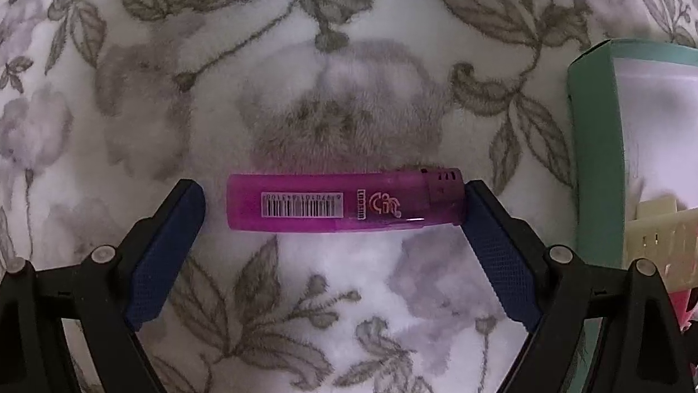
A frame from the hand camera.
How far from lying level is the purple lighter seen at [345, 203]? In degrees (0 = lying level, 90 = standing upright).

1 degree

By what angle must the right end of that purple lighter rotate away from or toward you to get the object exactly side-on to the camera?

turn it 3 degrees toward me

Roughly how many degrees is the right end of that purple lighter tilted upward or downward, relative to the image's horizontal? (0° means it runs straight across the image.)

2 degrees upward

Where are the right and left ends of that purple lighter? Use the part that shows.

[464, 194] and [226, 202]

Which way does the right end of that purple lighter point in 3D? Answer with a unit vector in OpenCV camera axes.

[1.00, -0.03, 0.06]

